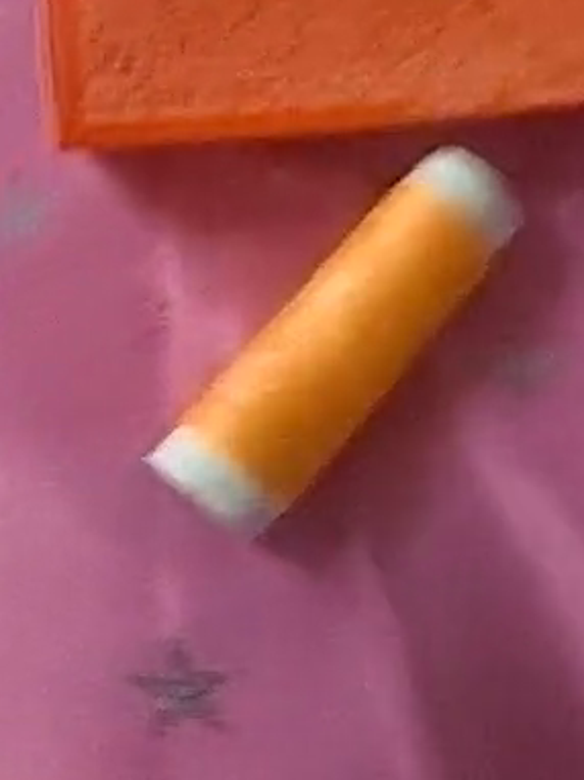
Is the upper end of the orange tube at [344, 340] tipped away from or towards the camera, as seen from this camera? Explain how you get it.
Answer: Ends: upper [490, 168]; lower [193, 506]
Axis, lower to upper (right, down, forward): [0.65, -0.75, 0.15]
Result: away from the camera
